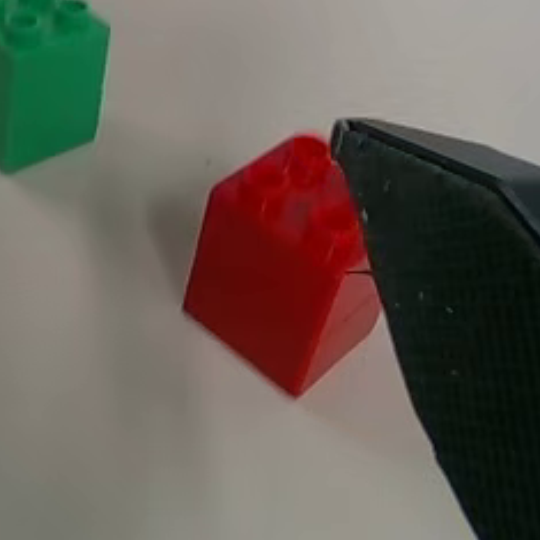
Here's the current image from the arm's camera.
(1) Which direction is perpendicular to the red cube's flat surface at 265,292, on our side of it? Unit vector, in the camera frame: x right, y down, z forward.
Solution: (-0.57, 0.42, -0.70)
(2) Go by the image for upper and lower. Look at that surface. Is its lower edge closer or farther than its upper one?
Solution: farther
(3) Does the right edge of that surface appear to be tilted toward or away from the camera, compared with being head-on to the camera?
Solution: toward
